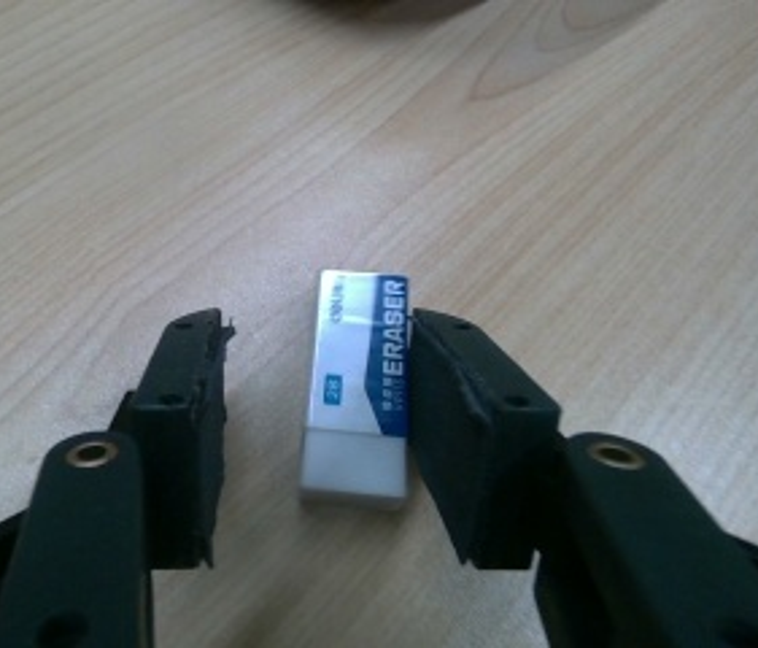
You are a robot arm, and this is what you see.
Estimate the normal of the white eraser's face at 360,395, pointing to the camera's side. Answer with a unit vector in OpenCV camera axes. x=0.16, y=-0.46, z=-0.88
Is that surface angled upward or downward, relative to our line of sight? Upward
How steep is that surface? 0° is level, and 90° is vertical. 2°
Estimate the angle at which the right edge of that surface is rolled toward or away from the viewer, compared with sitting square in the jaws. Toward the viewer by 1°
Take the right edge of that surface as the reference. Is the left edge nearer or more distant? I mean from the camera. Nearer
